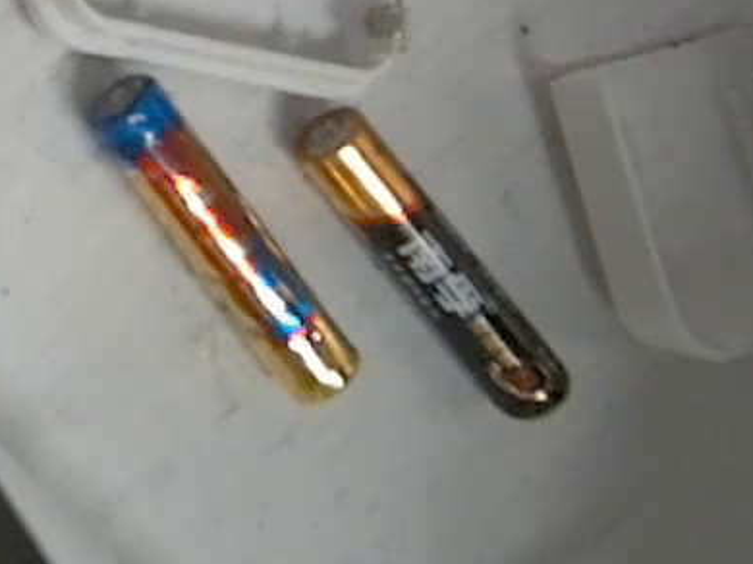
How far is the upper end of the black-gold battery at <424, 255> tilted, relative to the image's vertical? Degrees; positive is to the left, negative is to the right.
39

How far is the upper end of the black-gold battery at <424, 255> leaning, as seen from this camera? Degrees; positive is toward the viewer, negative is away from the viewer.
29

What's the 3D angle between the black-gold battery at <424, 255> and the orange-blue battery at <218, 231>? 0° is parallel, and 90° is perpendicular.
4°

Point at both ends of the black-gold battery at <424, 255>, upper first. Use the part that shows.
<312, 119> and <551, 410>

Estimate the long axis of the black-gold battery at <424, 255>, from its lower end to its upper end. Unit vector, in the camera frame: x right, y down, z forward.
x=-0.54, y=-0.69, z=-0.48

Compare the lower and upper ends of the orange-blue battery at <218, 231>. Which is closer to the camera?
upper

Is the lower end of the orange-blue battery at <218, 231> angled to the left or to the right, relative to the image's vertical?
right

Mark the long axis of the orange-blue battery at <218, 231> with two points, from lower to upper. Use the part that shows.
<336, 395> and <112, 84>

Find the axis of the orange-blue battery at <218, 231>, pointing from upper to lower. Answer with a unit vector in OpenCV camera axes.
x=0.48, y=0.71, z=0.52

